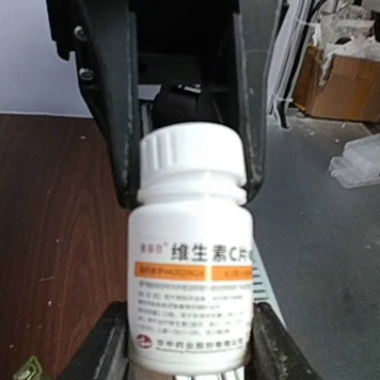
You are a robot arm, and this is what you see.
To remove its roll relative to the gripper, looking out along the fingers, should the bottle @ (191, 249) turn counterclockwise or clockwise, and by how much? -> turn it 1° counterclockwise
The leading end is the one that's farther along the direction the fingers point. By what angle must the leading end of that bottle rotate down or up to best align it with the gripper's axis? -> turn it 46° down
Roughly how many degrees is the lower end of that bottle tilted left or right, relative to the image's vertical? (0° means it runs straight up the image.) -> 1° left
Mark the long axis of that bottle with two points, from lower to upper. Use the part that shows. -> (189, 375) and (193, 122)
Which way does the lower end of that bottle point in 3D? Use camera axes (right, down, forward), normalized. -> x=-0.02, y=0.98, z=-0.19
